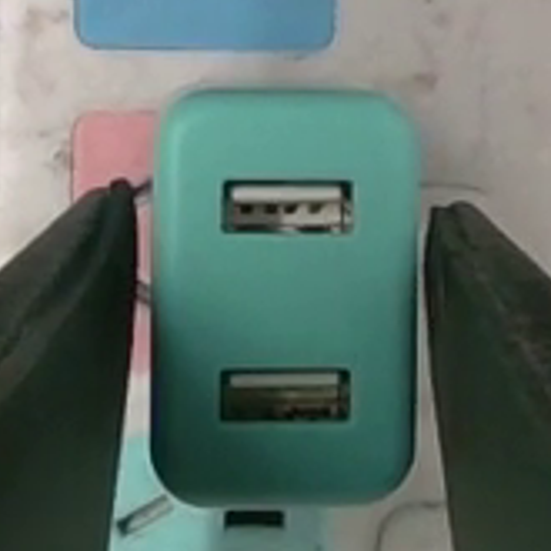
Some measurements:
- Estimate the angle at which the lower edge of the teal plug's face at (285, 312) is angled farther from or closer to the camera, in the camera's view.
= 10 degrees farther
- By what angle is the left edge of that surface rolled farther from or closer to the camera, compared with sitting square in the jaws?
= 3 degrees closer
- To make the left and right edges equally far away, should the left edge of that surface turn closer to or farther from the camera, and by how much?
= turn it 2 degrees farther from the camera
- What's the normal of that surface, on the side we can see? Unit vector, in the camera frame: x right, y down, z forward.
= x=0.03, y=0.15, z=-0.99
